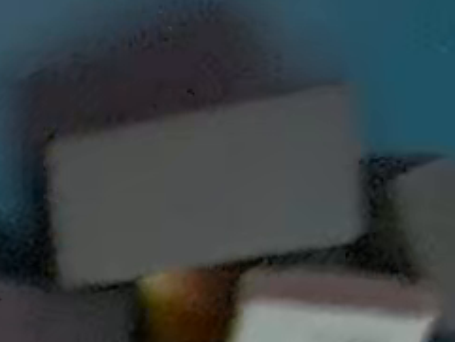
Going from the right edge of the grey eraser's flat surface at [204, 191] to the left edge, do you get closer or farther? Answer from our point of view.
closer
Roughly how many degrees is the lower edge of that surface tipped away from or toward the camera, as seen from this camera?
1° away
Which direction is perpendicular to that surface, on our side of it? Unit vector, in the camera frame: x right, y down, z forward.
(0.31, 0.00, -0.95)
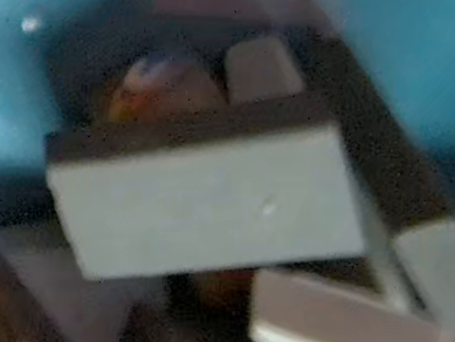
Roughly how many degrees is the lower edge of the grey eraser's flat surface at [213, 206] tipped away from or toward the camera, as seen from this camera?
41° away
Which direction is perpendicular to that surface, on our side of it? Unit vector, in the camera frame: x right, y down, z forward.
(0.15, 0.62, -0.77)
